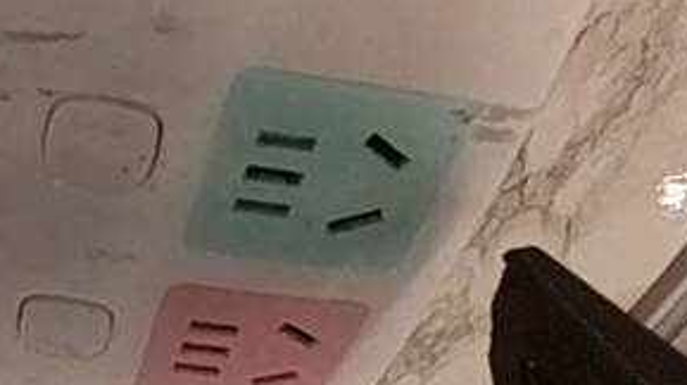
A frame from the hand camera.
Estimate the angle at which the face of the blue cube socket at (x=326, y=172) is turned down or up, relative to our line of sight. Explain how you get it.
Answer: Normal (right, down, forward): [0.16, 0.68, -0.71]
Result: 42 degrees down
